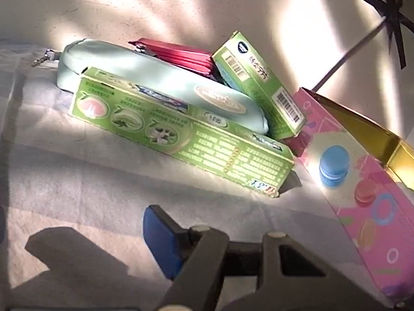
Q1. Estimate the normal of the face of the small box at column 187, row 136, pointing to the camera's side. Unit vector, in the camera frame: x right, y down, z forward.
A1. (0.04, 0.45, -0.89)

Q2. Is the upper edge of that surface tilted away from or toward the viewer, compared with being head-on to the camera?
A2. toward the viewer

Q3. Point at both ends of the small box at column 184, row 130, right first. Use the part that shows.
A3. column 288, row 177 and column 76, row 86

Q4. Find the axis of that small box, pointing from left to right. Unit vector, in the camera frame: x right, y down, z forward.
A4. (0.90, 0.38, 0.23)

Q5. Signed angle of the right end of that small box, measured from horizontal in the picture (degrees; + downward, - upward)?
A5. 23

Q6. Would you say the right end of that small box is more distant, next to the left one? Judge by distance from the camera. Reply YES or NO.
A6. YES

